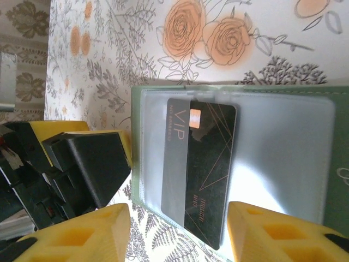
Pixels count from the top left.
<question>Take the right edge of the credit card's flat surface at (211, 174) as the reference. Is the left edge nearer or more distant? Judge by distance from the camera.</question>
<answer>more distant</answer>
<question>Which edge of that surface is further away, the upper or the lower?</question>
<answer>lower</answer>
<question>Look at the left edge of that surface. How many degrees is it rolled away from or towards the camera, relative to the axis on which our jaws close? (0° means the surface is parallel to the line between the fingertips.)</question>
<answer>away by 48°</answer>
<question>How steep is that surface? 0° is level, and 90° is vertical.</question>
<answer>2°</answer>
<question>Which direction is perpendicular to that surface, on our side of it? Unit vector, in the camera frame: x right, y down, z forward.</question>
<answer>(-0.75, 0.07, -0.66)</answer>
